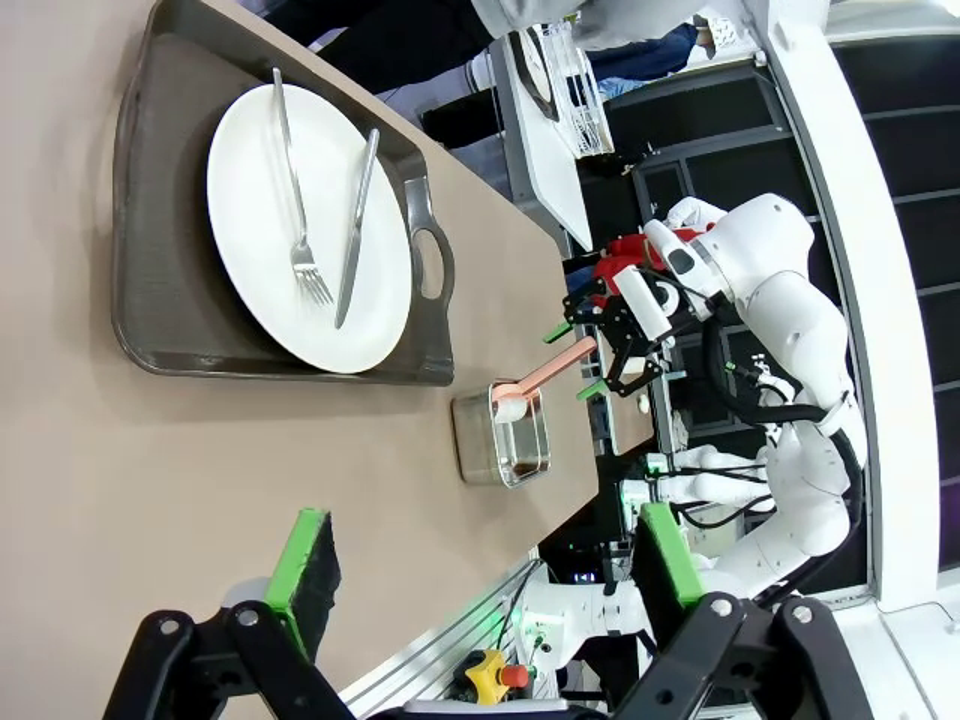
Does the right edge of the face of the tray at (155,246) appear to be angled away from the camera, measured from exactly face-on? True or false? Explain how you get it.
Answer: Normal (right, down, forward): x=0.86, y=-0.17, z=-0.48
Result: True
